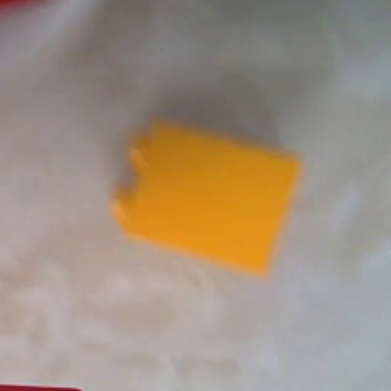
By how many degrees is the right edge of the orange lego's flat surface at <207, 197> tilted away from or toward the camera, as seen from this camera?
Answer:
away from the camera by 2°
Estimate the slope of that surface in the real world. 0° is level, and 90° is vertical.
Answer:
0°
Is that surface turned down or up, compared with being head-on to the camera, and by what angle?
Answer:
0°
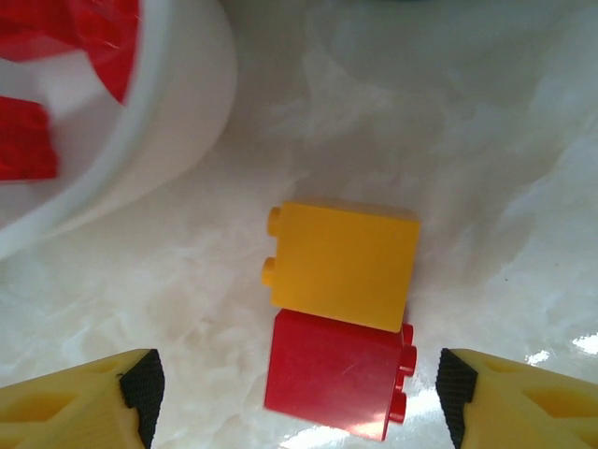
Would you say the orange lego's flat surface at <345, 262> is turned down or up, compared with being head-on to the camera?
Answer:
down
